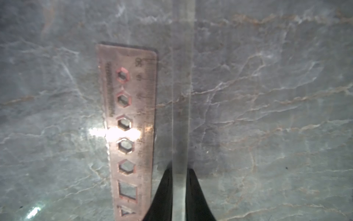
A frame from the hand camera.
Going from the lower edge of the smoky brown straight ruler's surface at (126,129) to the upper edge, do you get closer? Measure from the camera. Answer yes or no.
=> yes
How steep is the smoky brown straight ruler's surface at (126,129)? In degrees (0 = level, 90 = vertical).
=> 1°
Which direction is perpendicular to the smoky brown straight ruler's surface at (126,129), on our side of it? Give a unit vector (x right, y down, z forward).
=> (0.05, 0.38, -0.92)
